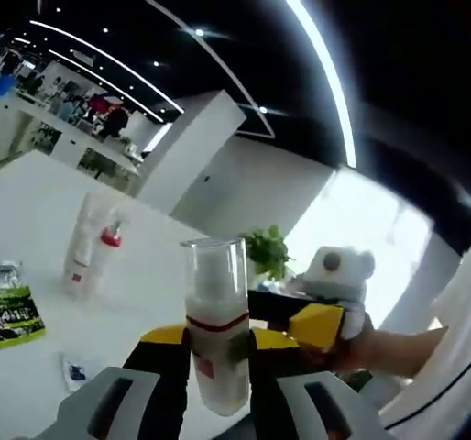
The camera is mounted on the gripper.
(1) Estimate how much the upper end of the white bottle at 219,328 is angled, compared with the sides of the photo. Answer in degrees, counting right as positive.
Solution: -3
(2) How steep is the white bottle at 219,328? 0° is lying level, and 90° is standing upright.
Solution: 51 deg
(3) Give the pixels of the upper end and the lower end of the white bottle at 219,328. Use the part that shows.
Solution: 215,238 and 224,416
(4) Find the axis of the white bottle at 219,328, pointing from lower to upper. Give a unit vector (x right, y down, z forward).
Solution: (-0.04, -1.00, 0.01)
